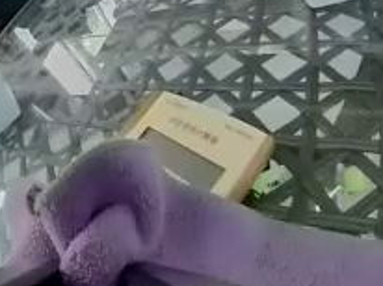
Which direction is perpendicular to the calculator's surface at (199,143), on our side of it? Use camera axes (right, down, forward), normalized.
x=-0.26, y=-0.46, z=-0.85
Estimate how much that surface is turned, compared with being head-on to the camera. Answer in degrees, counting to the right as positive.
-15
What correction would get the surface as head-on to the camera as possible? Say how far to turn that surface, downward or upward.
turn it downward by 28°
